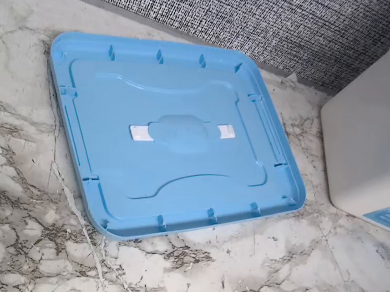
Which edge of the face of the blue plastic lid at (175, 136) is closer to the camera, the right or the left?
left

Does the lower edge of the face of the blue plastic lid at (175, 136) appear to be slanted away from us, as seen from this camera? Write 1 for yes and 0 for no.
0

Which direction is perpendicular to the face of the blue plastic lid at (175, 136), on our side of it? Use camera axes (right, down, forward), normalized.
x=0.59, y=-0.51, z=-0.63

